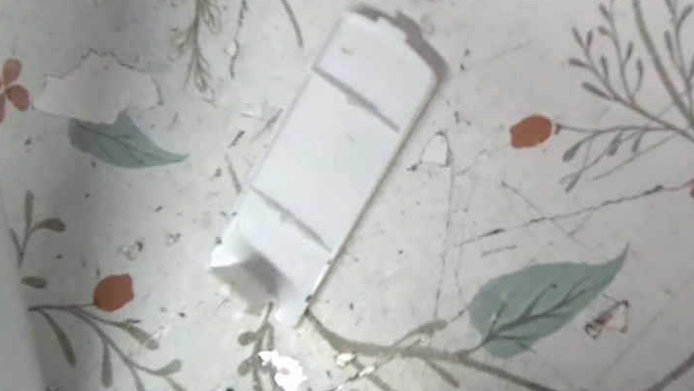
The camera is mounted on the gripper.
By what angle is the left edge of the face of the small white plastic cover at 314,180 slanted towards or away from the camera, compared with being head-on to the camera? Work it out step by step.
Normal (right, down, forward): (-0.42, -0.01, -0.91)
Result: Away by 27 degrees

